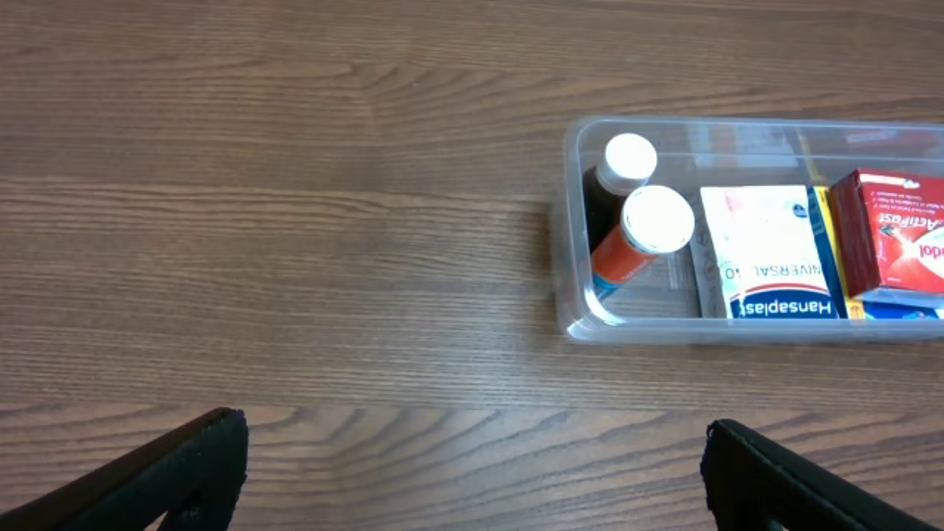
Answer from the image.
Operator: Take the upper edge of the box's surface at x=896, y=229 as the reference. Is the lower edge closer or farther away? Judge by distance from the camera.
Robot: closer
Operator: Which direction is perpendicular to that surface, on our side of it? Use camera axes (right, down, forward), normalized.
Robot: (0.04, -0.34, -0.94)
